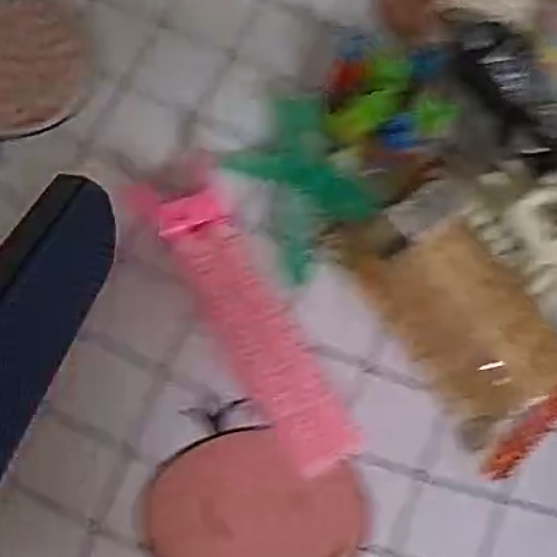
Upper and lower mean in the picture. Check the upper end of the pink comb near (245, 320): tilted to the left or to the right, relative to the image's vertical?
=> to the left
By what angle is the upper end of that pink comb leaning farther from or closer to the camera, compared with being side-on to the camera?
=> 6 degrees farther from the camera
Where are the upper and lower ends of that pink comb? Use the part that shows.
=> (163, 167) and (337, 465)
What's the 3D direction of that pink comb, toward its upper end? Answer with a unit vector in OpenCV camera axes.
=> [-0.49, -0.86, 0.13]
